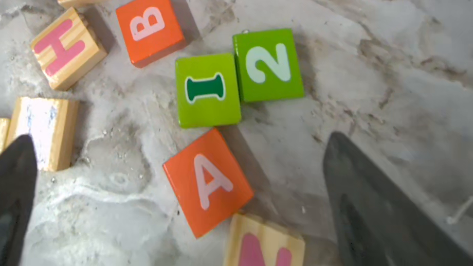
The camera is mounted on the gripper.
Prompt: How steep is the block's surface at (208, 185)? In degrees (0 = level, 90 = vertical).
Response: 0 degrees

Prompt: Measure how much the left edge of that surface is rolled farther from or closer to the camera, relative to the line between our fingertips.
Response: 9 degrees farther

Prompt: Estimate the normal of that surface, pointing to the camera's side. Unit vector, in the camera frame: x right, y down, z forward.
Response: [-0.01, 0.02, -1.00]

